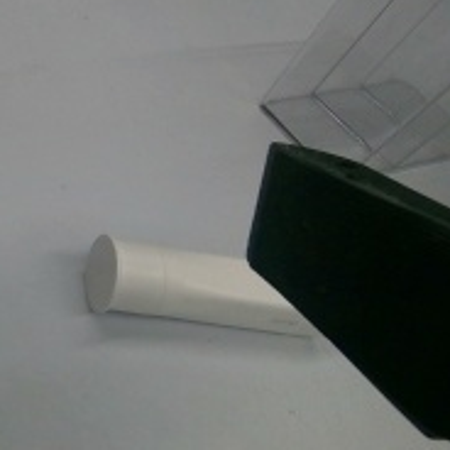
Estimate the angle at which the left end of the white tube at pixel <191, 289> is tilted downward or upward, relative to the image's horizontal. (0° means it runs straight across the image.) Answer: 13 deg upward
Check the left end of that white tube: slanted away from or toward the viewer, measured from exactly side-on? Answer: toward the viewer
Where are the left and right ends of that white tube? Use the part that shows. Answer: <86, 265> and <313, 316>
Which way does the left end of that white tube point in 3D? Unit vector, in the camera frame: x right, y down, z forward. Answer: [-0.78, -0.19, -0.59]
